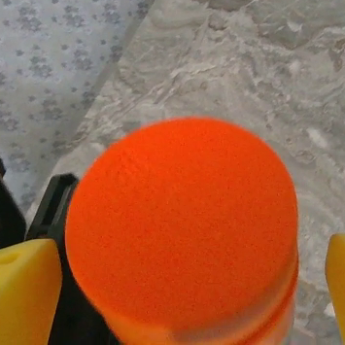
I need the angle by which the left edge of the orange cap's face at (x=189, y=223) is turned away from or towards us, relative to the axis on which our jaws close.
away by 3°
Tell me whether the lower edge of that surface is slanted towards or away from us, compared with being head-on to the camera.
towards
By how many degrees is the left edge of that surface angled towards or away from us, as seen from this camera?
away by 4°
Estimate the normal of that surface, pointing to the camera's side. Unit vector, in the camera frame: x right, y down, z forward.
[-0.10, -0.53, -0.84]
